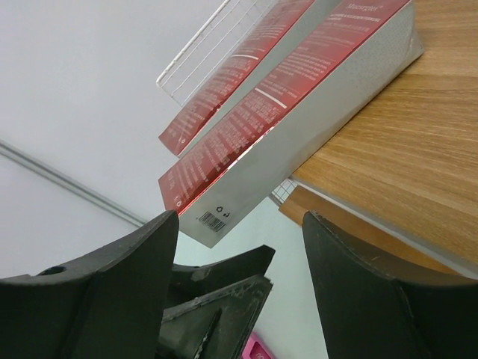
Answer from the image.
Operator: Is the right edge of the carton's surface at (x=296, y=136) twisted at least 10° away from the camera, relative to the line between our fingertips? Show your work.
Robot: Normal (right, down, forward): (0.35, 0.50, -0.79)
Line between the fingertips: (1.00, -0.01, -0.02)
Result: yes
